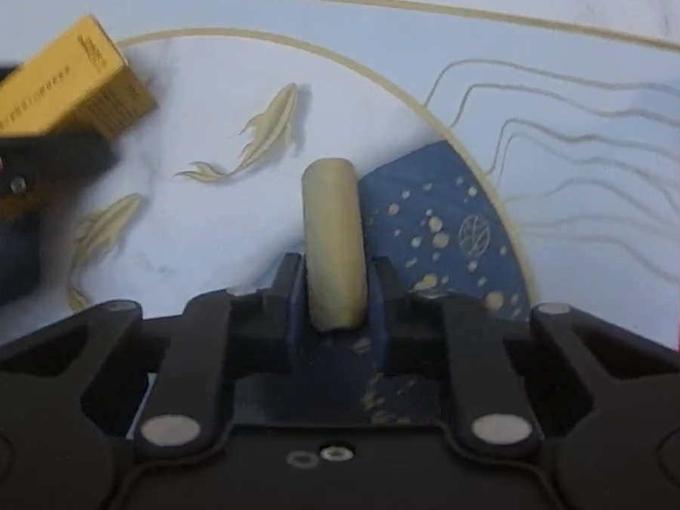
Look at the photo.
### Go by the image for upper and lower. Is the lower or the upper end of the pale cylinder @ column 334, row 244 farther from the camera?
Upper.

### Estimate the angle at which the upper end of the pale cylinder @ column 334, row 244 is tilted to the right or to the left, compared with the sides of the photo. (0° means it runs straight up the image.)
3° left.

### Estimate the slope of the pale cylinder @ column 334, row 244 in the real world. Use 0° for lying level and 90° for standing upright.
7°.

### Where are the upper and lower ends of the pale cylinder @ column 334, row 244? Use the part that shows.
column 330, row 158 and column 339, row 331

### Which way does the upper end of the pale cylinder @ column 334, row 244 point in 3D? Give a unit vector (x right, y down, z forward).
[-0.05, -0.96, 0.29]

